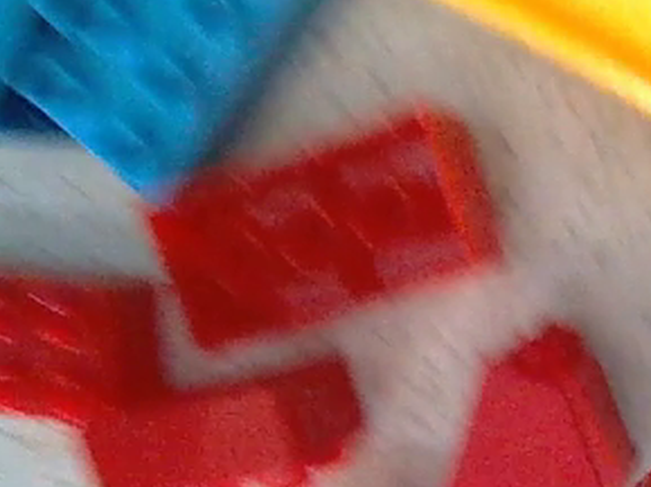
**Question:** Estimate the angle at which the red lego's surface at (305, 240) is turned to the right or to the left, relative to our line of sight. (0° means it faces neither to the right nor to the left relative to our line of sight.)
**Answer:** to the left by 29 degrees

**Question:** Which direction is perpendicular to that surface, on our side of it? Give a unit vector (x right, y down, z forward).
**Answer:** (-0.46, 0.08, -0.88)

